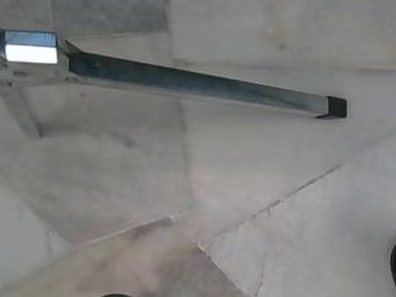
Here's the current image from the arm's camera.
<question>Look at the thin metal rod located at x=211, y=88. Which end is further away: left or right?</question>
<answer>Right.</answer>
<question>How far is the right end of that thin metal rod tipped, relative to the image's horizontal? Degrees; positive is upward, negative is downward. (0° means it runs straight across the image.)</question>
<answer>-9</answer>
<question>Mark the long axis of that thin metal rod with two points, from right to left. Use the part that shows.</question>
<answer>x=347, y=109 and x=67, y=66</answer>
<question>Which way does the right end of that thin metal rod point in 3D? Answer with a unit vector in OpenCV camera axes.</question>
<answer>(0.79, 0.03, 0.62)</answer>
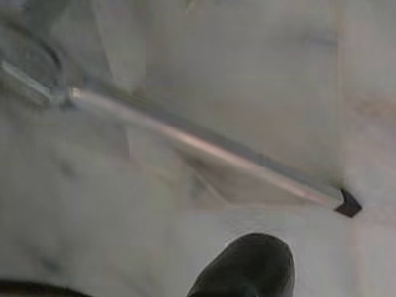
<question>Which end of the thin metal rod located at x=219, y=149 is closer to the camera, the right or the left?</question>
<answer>Left.</answer>
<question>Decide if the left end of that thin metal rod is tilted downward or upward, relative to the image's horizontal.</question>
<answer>Up.</answer>
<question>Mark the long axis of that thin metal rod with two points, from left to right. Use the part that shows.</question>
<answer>x=70, y=84 and x=344, y=204</answer>
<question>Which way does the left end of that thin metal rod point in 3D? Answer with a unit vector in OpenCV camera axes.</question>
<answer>(-0.84, -0.36, -0.40)</answer>
